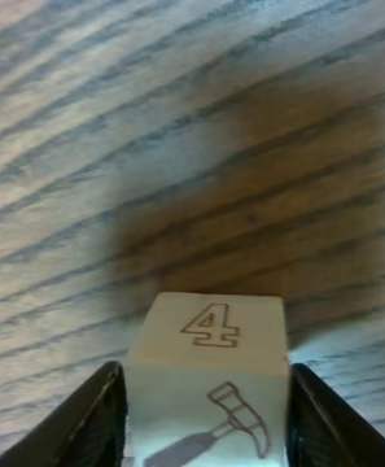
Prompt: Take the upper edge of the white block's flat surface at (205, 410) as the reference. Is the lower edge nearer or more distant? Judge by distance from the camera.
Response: more distant

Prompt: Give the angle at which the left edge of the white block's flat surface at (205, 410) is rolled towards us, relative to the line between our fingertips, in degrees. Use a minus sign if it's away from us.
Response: -6

